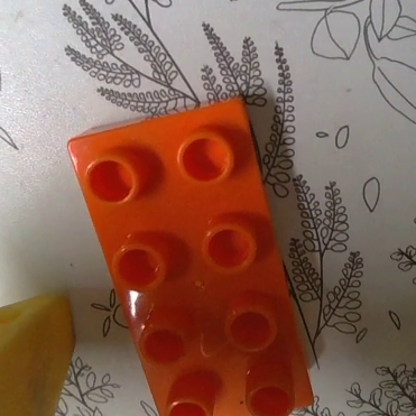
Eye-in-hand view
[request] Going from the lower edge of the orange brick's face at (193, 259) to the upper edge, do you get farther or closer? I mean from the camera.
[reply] Closer.
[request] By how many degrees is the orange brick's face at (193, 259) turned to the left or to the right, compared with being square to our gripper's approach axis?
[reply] 1 degree to the right.
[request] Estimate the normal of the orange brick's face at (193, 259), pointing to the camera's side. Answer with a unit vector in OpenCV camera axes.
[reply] (-0.07, 0.33, -0.94)
